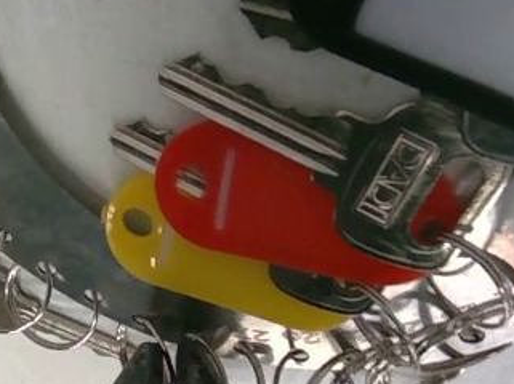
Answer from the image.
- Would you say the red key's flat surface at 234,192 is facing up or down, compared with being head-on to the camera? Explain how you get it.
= Normal (right, down, forward): x=-0.23, y=0.26, z=-0.94
Result: down
